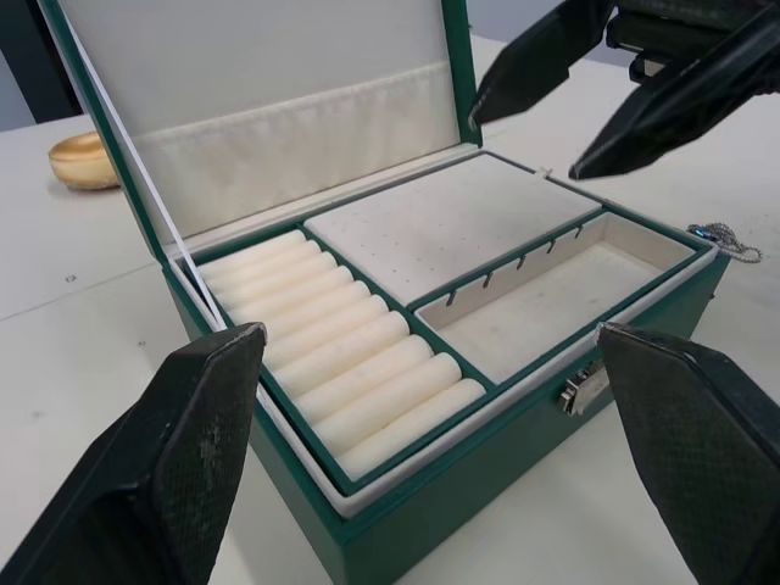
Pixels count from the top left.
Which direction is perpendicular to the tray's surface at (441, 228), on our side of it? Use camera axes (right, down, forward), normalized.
x=-0.02, y=-0.77, z=-0.64

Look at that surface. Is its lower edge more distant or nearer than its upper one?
nearer

